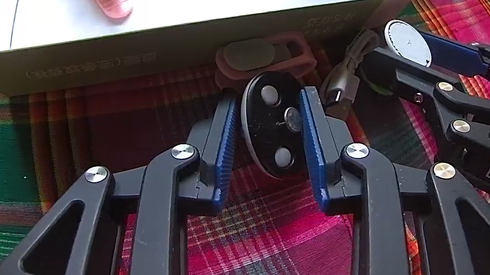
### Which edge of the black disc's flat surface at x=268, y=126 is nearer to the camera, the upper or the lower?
Lower.

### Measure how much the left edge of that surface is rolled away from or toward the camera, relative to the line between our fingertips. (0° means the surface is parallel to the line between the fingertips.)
Toward by 31 degrees.

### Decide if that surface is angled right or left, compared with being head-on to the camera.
Right.

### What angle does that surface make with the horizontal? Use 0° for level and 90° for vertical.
16 degrees.

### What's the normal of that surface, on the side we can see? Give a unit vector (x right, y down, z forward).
(0.46, -0.17, -0.87)

